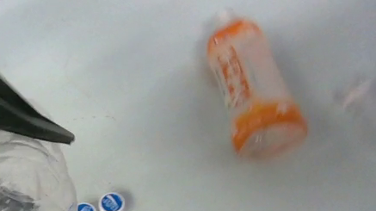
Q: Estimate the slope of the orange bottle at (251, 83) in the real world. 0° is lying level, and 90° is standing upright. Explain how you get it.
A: Ends: lower (279, 153); upper (223, 11)
Axis, upper to lower (right, down, forward): (0.22, 0.74, -0.63)
Up: (0.08, -0.66, -0.75)
Result: 0 deg
